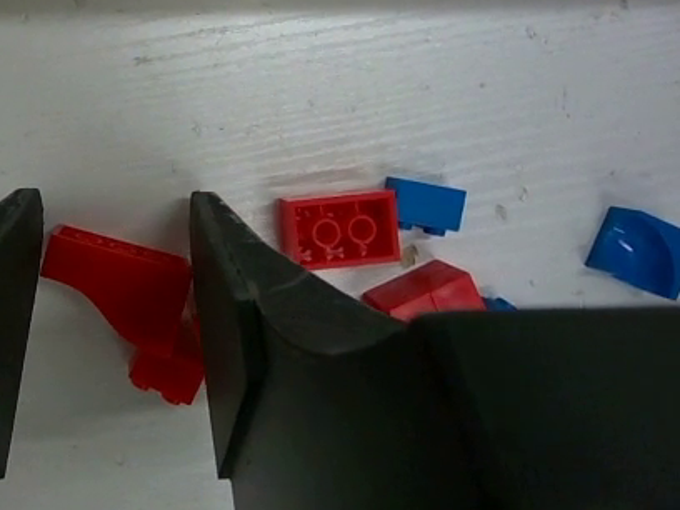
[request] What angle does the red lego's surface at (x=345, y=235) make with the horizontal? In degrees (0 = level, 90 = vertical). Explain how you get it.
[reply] Normal (right, down, forward): [0.18, 0.16, -0.97]
Up: [0.28, 0.18, -0.94]
Result: 6°
